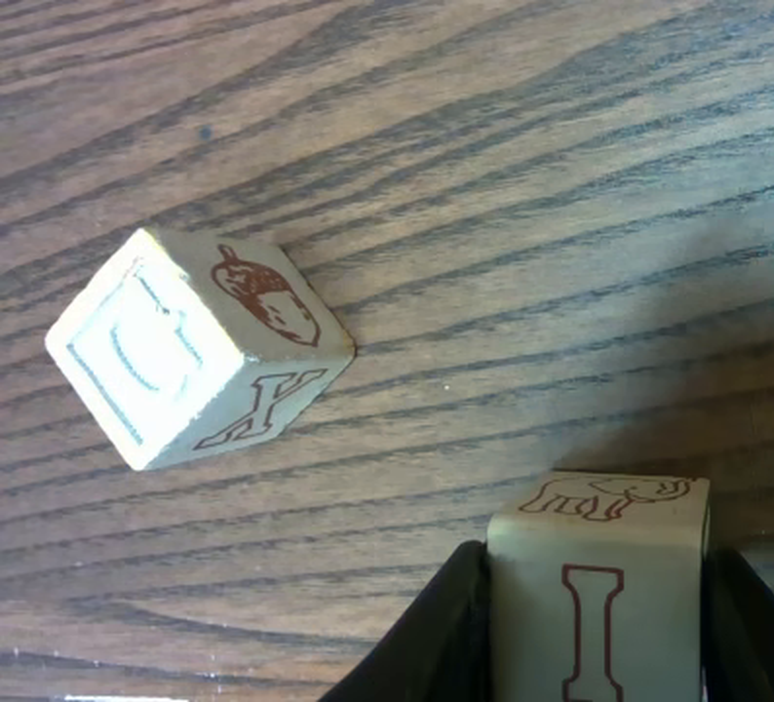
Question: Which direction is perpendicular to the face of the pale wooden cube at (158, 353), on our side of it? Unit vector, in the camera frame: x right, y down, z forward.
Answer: (-0.53, 0.04, -0.85)

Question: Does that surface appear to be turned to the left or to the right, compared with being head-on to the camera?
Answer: To the left.

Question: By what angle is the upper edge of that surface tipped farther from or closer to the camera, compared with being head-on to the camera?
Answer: Closer to the camera by 3°.

